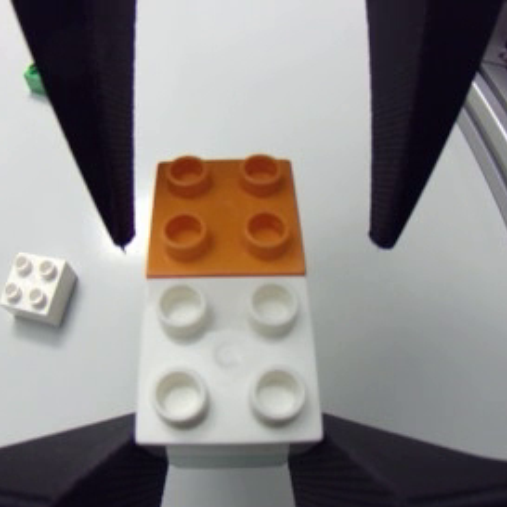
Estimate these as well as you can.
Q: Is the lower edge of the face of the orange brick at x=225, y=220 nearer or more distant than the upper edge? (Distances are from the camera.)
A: Nearer.
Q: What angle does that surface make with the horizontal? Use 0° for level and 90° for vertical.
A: 6°.
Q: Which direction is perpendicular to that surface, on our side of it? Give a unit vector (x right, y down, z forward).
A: [0.05, -0.55, -0.83]
